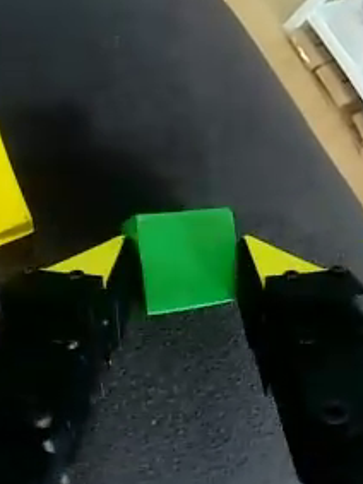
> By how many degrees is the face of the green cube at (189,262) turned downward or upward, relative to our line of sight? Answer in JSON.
{"direction": "up", "degrees": 2}
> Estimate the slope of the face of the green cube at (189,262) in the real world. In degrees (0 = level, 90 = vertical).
3°
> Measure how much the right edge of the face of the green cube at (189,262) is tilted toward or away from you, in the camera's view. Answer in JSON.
{"direction": "away", "degrees": 19}
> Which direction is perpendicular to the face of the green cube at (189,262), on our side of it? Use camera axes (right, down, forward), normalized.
x=0.31, y=-0.09, z=-0.95
